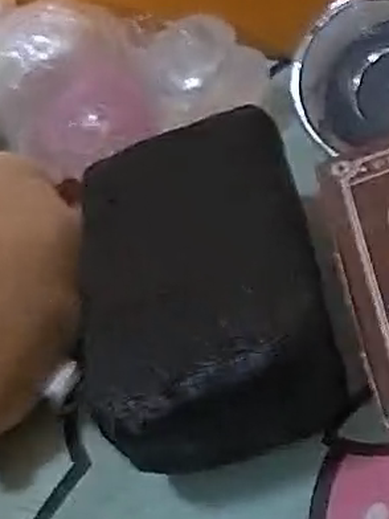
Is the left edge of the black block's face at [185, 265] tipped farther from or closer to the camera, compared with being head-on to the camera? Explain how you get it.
Normal (right, down, forward): [-0.33, -0.60, -0.73]
Result: Farther.
